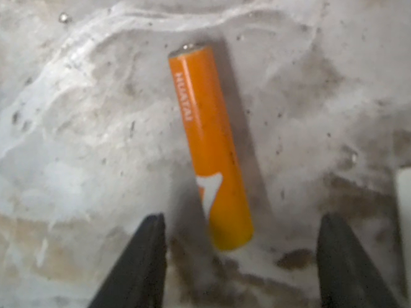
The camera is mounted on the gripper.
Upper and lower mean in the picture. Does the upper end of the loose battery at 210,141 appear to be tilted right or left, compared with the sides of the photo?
left
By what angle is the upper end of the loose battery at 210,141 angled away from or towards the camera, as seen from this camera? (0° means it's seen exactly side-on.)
towards the camera by 16°
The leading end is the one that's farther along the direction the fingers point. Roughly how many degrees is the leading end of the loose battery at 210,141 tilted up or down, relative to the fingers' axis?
up by 63°
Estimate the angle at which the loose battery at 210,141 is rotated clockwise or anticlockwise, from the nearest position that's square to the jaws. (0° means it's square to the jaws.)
anticlockwise by 16°
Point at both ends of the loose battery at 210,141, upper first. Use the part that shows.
187,46 and 235,249
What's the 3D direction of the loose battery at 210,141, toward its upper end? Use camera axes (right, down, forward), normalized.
x=-0.26, y=-0.92, z=-0.29
